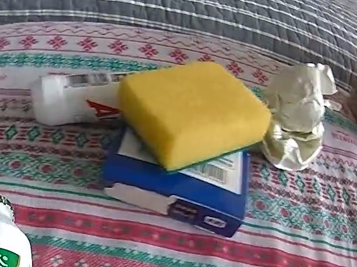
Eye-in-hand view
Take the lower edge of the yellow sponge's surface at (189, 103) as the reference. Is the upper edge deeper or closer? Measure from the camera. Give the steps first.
Normal (right, down, forward): (0.26, -0.69, -0.68)
Result: deeper
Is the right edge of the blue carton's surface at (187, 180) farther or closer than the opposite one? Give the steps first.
Normal (right, down, forward): (0.21, -0.65, -0.73)
Result: farther
